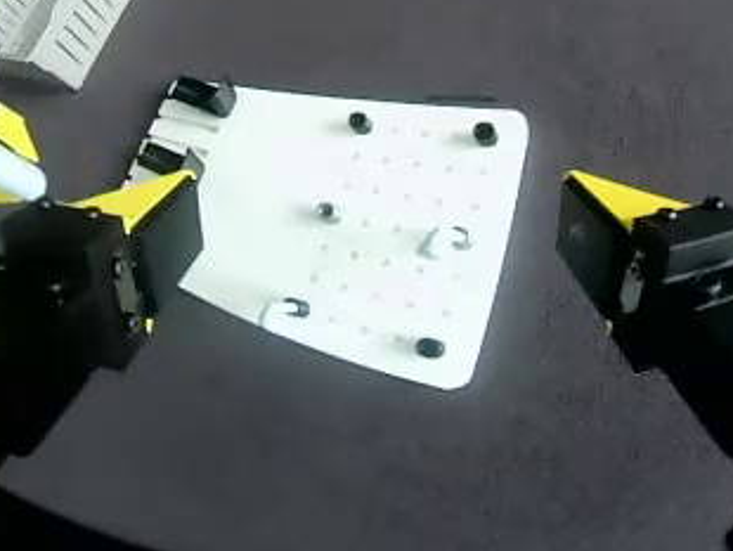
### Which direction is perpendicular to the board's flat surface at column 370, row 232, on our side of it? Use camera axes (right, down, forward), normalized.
[-0.40, -0.18, -0.90]

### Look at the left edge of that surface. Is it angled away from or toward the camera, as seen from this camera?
away

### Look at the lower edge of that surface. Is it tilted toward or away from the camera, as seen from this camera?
toward

